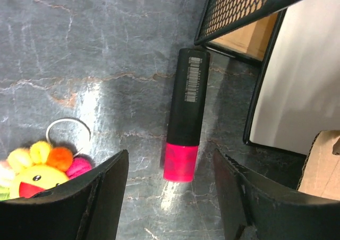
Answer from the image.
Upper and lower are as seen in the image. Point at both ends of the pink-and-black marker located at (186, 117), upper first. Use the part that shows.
(196, 49) and (176, 182)
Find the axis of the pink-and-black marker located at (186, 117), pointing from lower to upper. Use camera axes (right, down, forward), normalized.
x=0.13, y=-0.98, z=-0.14
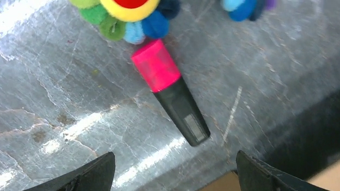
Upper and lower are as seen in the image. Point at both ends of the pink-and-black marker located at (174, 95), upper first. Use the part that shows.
(144, 46) and (202, 142)
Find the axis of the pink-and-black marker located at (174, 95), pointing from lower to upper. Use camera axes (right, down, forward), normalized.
x=-0.47, y=-0.75, z=-0.47
